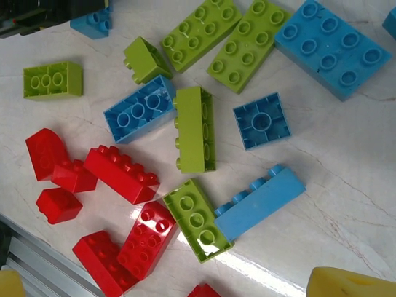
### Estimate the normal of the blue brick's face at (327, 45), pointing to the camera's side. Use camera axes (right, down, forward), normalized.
[-0.33, -0.04, -0.94]

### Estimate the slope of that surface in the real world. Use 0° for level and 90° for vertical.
0°

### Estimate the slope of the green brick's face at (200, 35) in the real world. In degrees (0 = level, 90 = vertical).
1°

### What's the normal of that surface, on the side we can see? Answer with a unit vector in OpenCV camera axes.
[-0.31, -0.03, -0.95]

